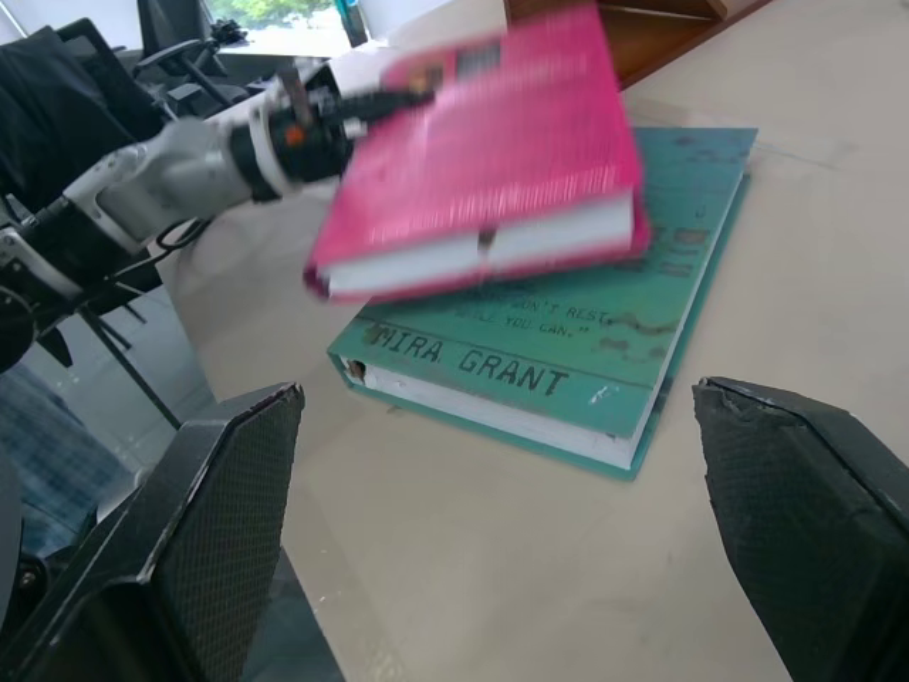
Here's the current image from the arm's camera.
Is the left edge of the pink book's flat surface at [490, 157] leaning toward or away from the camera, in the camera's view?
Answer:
away
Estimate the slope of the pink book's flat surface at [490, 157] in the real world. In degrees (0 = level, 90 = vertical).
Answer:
2°
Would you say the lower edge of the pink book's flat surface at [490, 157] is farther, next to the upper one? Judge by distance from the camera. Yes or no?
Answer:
no
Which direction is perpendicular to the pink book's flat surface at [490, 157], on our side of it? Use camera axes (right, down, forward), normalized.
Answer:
[-0.30, -0.65, -0.69]
